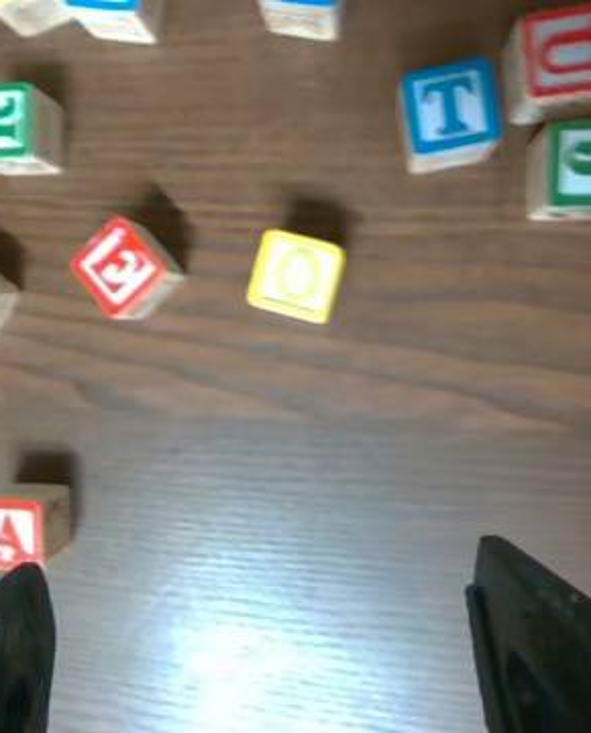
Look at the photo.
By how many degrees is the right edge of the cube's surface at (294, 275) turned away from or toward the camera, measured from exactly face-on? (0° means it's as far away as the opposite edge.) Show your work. Normal (right, down, forward): [-0.11, 0.07, -0.99]
Result: 6° toward
